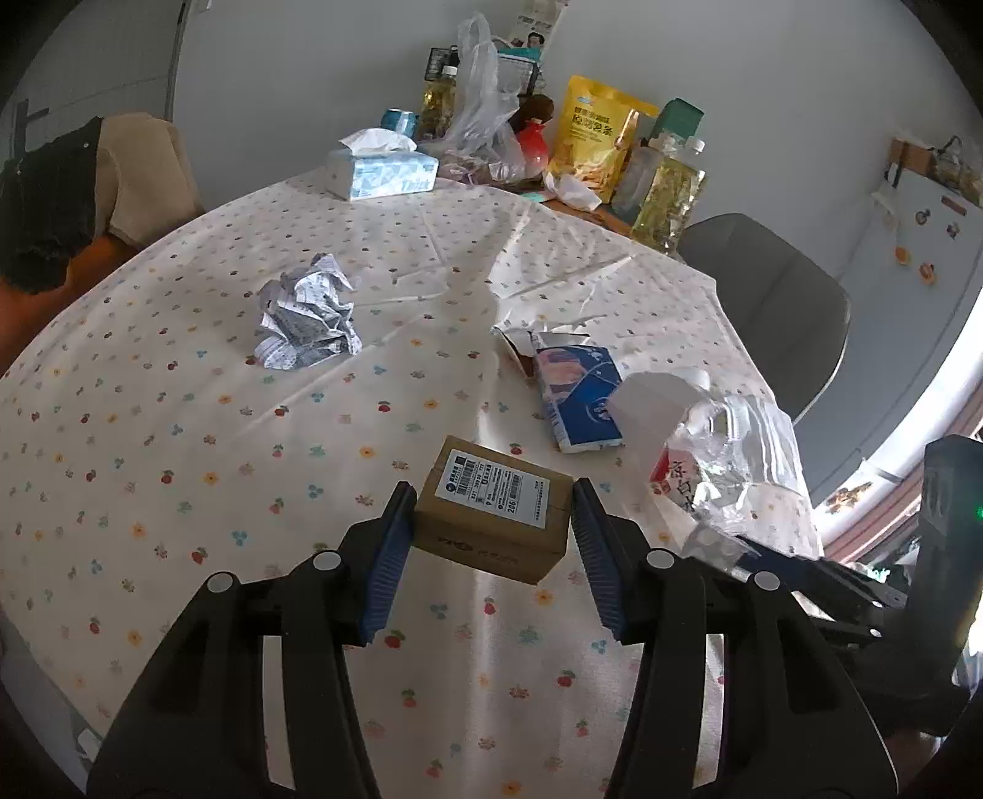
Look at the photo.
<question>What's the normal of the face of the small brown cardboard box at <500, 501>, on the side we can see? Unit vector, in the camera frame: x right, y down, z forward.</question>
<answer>(0.24, -0.65, -0.72)</answer>
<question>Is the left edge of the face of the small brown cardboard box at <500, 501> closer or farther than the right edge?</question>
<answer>Closer.</answer>
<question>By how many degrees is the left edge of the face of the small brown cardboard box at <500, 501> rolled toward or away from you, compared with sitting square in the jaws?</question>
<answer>Toward me by 13 deg.</answer>
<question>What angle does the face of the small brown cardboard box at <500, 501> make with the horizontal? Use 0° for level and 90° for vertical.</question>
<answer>3 deg.</answer>
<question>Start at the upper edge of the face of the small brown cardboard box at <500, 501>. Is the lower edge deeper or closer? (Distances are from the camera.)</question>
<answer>Closer.</answer>
